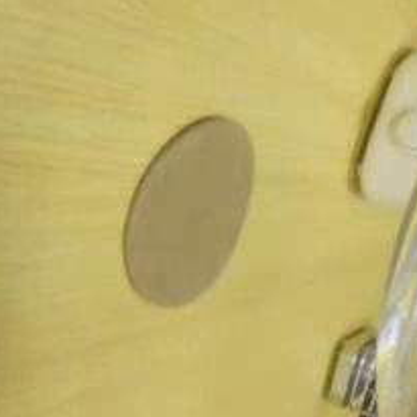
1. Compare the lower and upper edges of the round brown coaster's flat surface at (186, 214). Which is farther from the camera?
The lower edge.
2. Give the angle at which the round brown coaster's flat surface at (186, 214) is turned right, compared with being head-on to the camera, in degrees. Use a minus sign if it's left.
53
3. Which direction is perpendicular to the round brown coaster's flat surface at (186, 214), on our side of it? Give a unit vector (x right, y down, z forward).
x=0.77, y=0.31, z=-0.55
